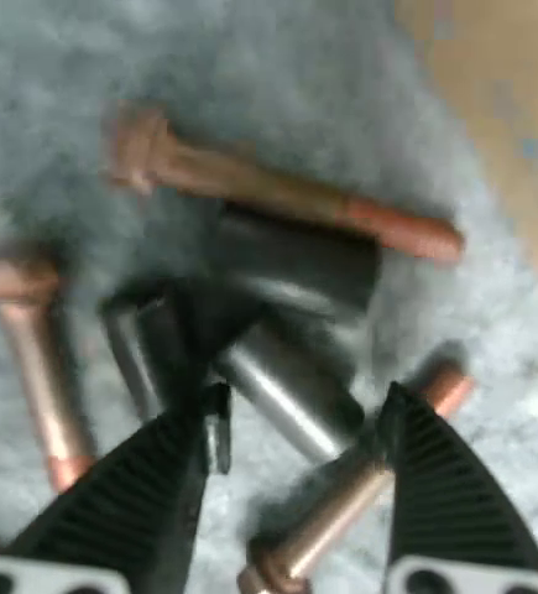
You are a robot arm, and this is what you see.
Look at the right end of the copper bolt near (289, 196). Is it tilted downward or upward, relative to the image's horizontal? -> Down.
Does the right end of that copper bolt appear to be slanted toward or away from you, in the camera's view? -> Away.
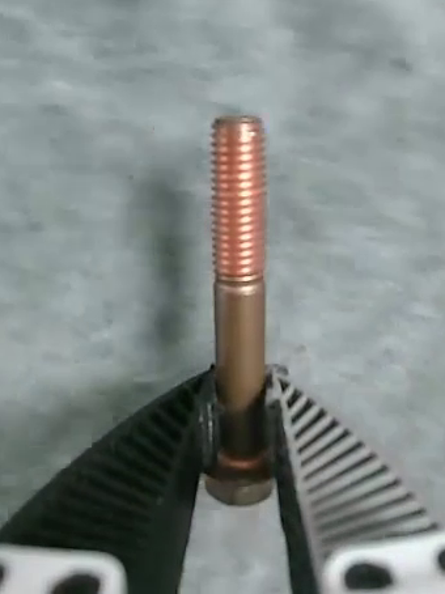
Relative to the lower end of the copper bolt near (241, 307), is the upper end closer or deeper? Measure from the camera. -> Closer.
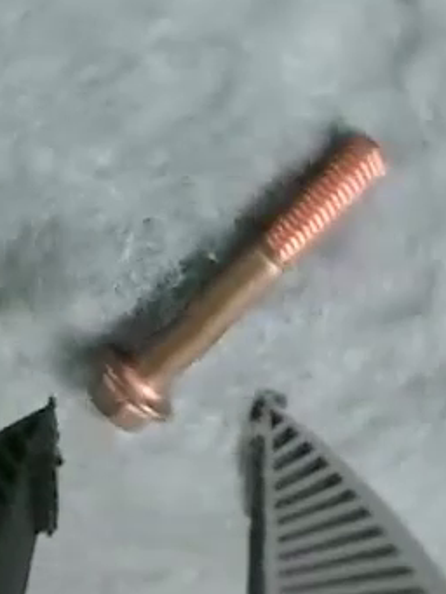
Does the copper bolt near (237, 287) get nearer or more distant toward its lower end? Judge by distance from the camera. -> More distant.
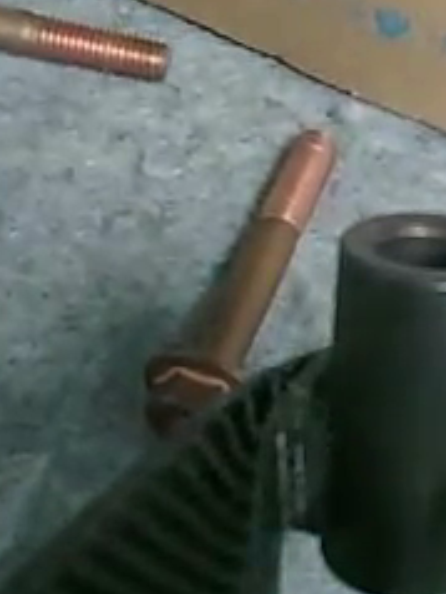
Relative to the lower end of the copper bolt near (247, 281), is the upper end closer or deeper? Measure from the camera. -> Deeper.
